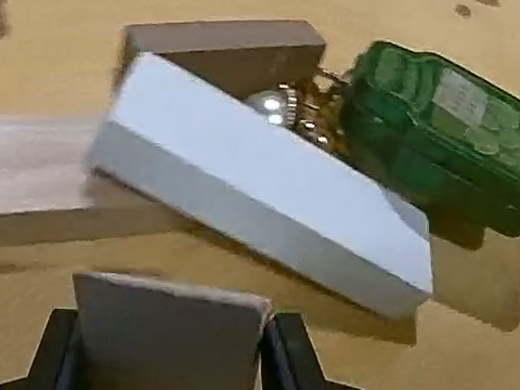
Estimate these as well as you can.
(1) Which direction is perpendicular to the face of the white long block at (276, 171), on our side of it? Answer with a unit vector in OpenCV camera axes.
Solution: (0.52, -0.56, -0.65)
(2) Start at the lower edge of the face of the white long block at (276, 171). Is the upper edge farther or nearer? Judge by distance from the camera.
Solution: Farther.
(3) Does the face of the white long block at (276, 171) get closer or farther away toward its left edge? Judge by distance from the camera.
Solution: Closer.
